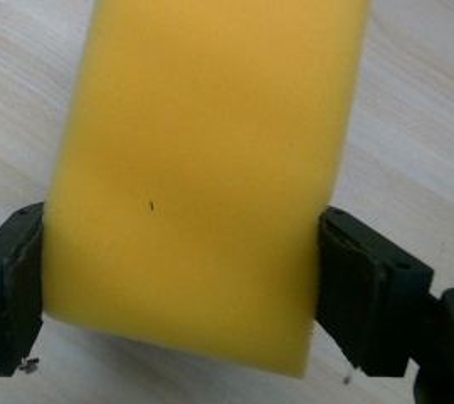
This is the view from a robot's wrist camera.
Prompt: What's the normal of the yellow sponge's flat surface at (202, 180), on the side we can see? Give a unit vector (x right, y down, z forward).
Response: x=0.21, y=-0.01, z=-0.98

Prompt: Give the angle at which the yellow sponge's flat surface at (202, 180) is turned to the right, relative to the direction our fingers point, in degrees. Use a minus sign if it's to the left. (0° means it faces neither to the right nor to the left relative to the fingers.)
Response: -1

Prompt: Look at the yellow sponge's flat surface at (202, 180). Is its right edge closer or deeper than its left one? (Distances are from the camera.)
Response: deeper

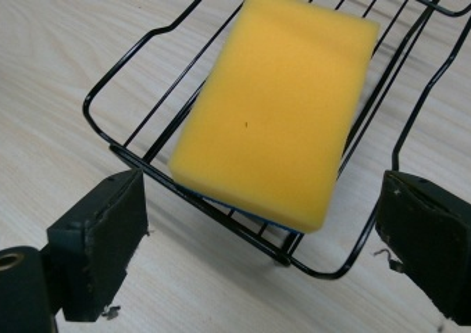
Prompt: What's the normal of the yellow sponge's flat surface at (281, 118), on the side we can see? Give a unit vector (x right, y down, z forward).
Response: x=-0.01, y=-0.31, z=-0.95

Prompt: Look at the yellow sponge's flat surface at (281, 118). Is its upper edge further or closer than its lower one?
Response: further

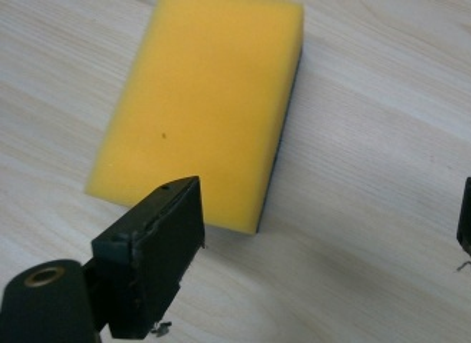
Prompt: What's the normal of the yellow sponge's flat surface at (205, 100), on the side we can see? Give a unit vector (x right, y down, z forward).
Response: x=-0.16, y=-0.22, z=-0.96

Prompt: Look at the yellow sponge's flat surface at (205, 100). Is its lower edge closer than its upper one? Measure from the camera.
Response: yep

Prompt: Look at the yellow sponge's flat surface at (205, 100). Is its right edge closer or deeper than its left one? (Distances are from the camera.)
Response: closer

